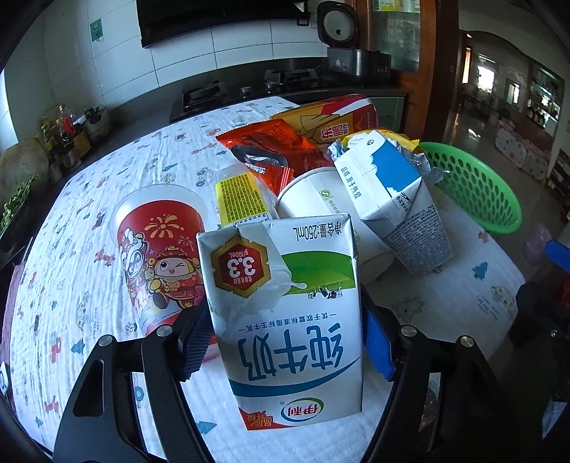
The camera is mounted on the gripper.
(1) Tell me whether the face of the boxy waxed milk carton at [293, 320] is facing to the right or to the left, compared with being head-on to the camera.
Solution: to the right
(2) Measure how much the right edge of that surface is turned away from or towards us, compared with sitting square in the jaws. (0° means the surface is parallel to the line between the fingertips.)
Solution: 7° away from us
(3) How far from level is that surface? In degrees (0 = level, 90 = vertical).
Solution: 38°
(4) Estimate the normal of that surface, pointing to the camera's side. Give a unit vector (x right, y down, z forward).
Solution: [0.13, -0.12, -0.98]
